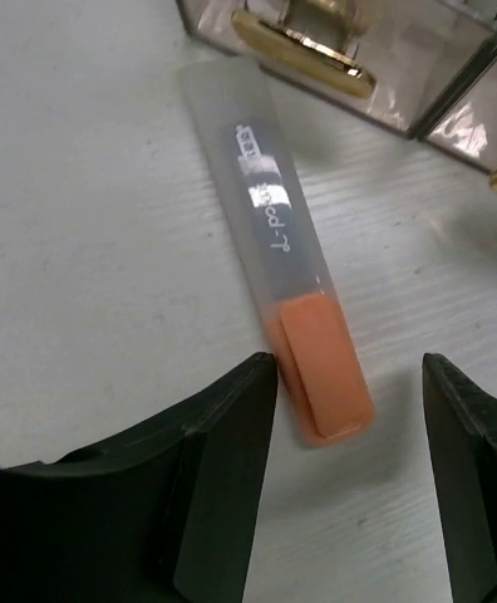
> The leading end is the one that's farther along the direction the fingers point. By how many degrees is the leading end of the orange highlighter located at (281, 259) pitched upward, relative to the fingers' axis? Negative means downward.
38
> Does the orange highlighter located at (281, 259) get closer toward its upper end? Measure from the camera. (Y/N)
N
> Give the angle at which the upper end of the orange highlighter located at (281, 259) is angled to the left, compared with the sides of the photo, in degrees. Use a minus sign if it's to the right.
19
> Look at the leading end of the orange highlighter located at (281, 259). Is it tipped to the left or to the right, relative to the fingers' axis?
Left
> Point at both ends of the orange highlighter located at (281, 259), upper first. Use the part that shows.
(212, 59) and (345, 439)
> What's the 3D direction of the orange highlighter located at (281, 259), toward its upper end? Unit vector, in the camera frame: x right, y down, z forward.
x=-0.32, y=-0.94, z=0.11
